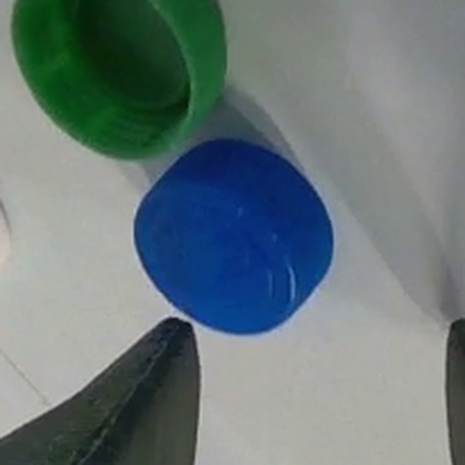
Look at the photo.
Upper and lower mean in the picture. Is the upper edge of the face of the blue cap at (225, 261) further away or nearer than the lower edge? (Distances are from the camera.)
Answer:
nearer
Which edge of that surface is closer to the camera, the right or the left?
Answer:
right
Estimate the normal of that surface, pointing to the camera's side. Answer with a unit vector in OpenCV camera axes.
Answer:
[-0.45, 0.45, -0.77]
